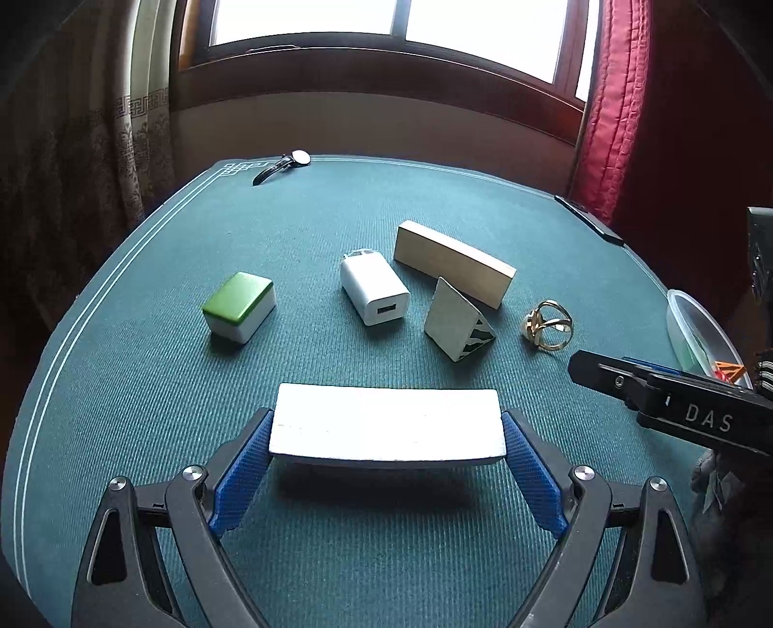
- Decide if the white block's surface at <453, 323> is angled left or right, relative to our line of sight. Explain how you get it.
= Normal (right, down, forward): x=-0.83, y=0.27, z=-0.49
Result: left
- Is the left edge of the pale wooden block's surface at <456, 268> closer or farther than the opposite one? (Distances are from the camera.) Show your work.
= Normal (right, down, forward): x=-0.53, y=0.52, z=-0.67
Result: farther
